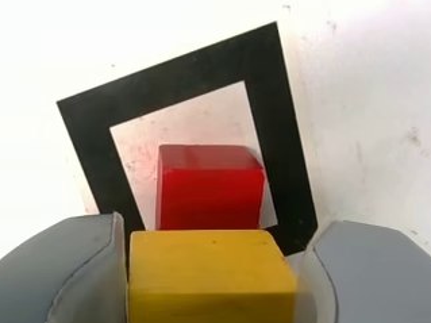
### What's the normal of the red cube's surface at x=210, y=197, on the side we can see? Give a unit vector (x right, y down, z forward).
[0.11, 0.27, -0.96]

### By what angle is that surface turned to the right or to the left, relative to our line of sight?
6 degrees to the right

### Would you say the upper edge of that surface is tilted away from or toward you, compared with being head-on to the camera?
toward me

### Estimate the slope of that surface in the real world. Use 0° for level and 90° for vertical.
2 degrees

